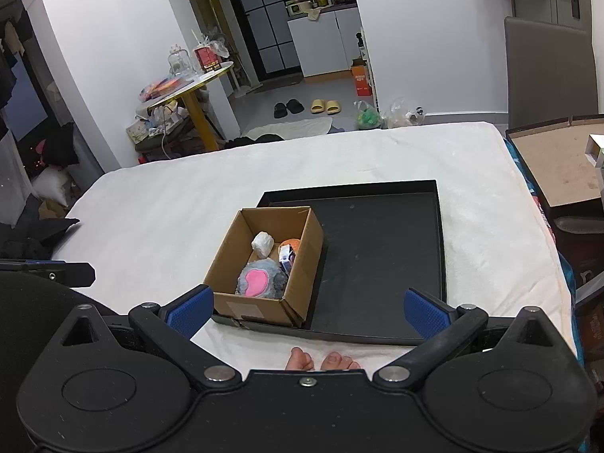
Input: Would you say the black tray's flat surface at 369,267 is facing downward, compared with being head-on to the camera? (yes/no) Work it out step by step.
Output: Normal (right, down, forward): [-0.29, -0.68, -0.67]
Result: No
